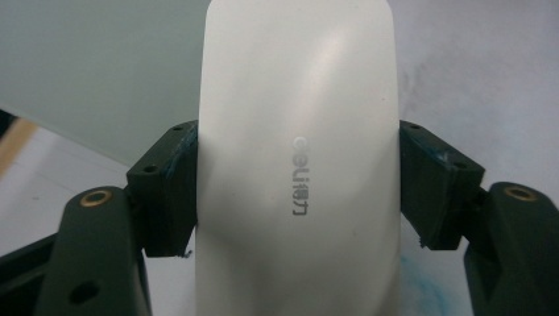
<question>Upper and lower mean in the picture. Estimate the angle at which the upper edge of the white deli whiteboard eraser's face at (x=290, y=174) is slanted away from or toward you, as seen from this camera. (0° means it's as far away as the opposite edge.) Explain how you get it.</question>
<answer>Normal (right, down, forward): x=0.02, y=0.04, z=-1.00
Result: toward by 6 degrees</answer>
